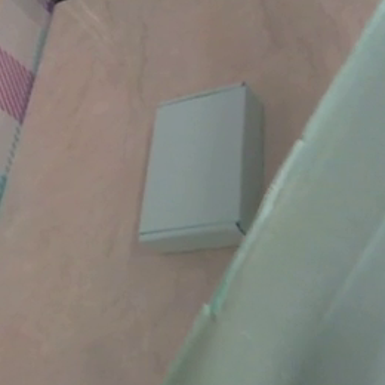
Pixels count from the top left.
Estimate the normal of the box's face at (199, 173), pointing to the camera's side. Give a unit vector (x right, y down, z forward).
x=-0.47, y=-0.42, z=-0.78

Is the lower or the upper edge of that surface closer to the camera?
Lower.

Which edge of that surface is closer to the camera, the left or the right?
Right.

